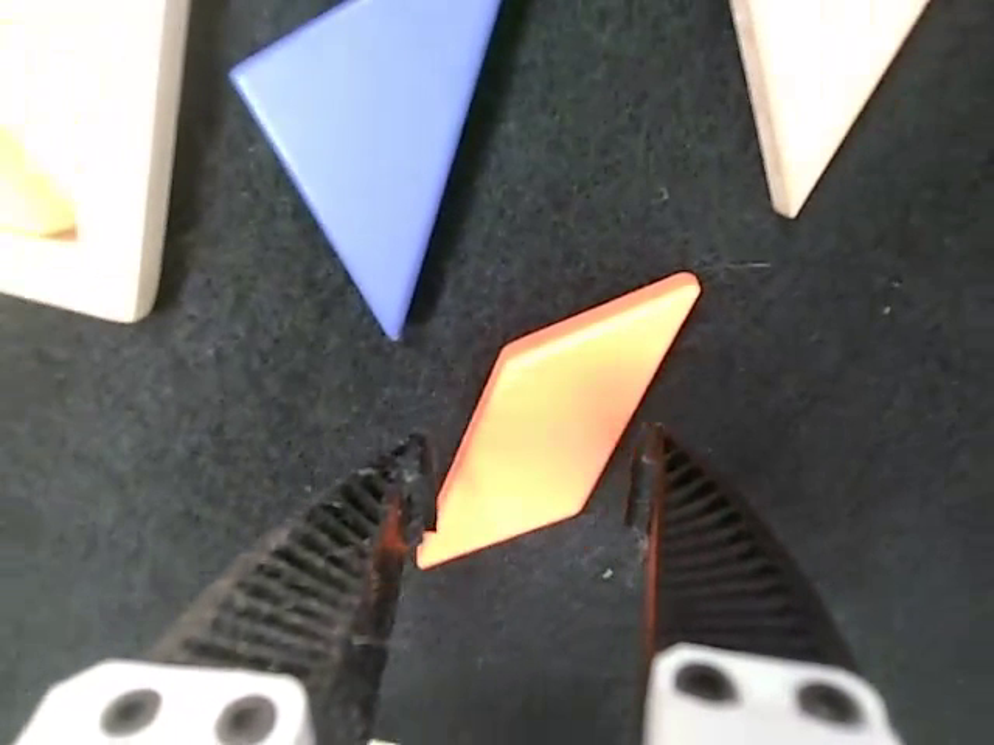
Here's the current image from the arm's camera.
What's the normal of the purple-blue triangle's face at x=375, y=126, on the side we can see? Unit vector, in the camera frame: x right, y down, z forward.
(0.06, 0.42, -0.91)
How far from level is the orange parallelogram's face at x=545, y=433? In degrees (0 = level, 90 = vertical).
5°.
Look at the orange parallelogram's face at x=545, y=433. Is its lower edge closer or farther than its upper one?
Farther.
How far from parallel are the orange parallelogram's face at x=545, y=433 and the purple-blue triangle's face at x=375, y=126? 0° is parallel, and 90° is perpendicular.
3°.
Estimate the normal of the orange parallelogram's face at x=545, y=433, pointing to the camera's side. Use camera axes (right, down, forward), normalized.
(0.06, 0.46, -0.88)
